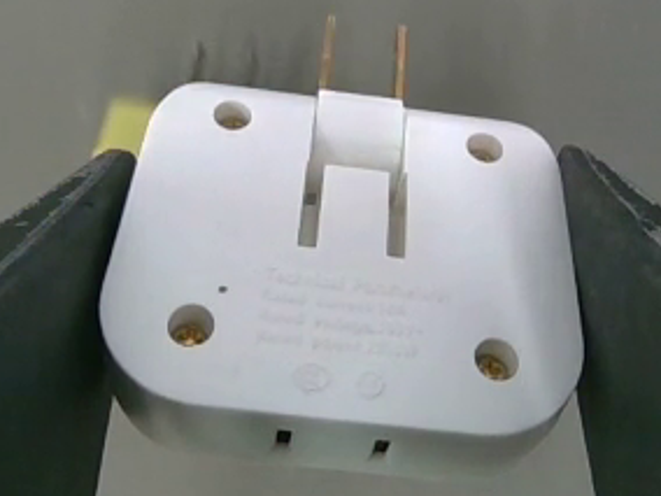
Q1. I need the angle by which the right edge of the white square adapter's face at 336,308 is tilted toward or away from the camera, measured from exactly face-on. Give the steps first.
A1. Normal (right, down, forward): [0.11, -0.57, -0.81]
Result: 8° away from the camera

